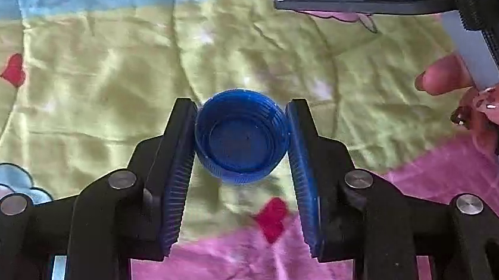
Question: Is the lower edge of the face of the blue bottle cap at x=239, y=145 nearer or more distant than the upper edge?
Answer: Nearer

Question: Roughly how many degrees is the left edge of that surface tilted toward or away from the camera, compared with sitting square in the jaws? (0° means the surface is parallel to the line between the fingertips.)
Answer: 3 degrees toward

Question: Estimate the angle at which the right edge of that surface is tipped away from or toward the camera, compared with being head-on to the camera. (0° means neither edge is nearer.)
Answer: 3 degrees away

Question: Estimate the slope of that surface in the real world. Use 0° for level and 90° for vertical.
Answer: 21 degrees

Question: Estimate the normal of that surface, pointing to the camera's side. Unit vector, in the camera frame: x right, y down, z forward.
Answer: [0.08, -0.16, -0.98]

